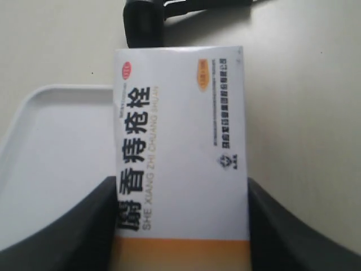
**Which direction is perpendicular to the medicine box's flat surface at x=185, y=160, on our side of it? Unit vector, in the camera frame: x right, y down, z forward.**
[-0.11, -0.24, -0.96]

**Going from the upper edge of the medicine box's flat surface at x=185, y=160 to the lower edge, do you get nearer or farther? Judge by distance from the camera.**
Nearer

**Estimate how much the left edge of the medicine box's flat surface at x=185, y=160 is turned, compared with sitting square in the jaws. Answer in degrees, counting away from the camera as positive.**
6

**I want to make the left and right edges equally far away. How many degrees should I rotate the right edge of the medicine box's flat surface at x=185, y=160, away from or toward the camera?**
Turn it away from the camera by 5 degrees

